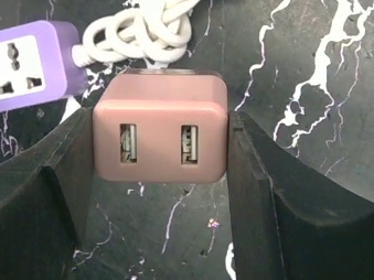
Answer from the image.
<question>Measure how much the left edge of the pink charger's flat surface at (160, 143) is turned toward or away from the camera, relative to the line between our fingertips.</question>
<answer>2 degrees away from the camera</answer>
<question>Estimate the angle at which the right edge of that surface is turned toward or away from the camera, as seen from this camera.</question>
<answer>5 degrees toward the camera</answer>
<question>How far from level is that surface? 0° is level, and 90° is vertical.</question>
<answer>11 degrees</answer>
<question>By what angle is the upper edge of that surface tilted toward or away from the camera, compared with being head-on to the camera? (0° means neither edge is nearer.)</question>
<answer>16 degrees toward the camera</answer>
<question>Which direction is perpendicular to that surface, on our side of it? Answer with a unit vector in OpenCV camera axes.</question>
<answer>[-0.02, 0.27, -0.96]</answer>
